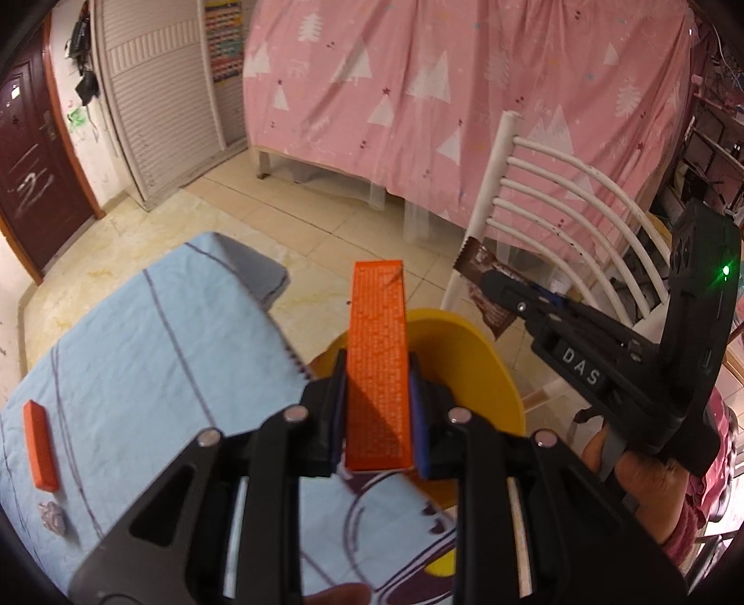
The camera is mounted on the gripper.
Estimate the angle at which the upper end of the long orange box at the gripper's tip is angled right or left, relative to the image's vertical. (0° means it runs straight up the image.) 0 degrees
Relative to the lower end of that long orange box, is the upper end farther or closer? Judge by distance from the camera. farther
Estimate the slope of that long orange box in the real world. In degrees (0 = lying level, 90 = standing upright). 1 degree
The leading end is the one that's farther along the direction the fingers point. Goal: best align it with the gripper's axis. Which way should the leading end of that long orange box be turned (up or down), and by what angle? turn it down by 40 degrees
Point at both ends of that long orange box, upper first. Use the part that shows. (379, 259) and (377, 471)
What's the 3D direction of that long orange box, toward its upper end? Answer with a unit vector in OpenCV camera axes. (0.02, -0.84, 0.54)
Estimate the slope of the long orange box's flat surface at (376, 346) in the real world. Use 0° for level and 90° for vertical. 2 degrees
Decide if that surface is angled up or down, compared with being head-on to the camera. up
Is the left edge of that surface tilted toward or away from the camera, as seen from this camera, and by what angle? 0 degrees
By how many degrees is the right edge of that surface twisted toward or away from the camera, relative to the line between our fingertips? toward by 1 degree
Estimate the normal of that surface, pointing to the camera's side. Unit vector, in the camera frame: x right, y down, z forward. (-0.01, -0.55, -0.84)
